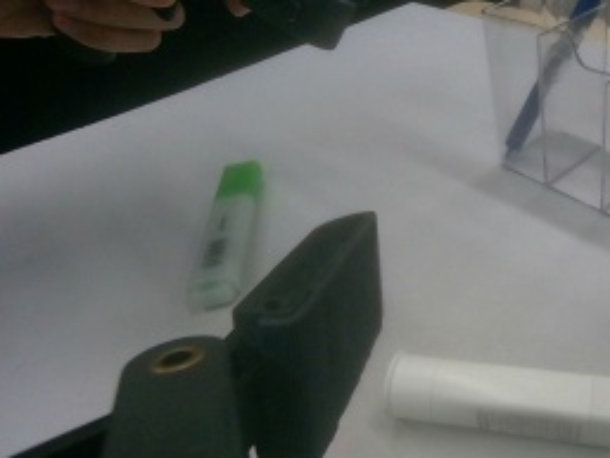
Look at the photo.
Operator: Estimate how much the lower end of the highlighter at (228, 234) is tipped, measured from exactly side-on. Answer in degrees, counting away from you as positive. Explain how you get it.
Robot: Ends: lower (209, 311); upper (247, 159)
Axis, upper to lower (right, down, forward): [-0.04, 0.62, -0.78]
Result: -51
